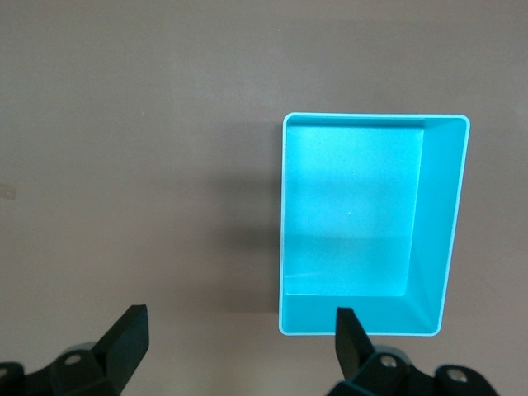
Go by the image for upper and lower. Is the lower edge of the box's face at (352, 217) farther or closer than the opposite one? farther
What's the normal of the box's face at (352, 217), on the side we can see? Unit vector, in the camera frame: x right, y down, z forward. [-0.02, 0.22, -0.98]
